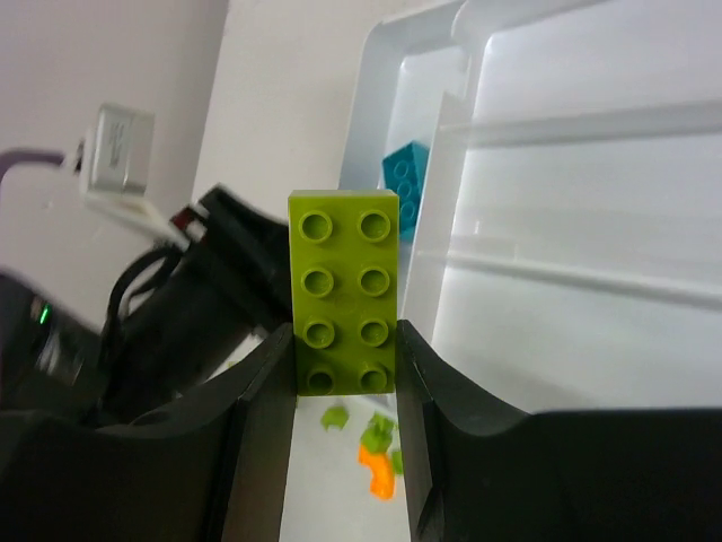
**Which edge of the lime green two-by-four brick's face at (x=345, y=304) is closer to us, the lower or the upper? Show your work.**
Normal (right, down, forward): (0.06, 0.27, -0.96)
Result: The upper edge.

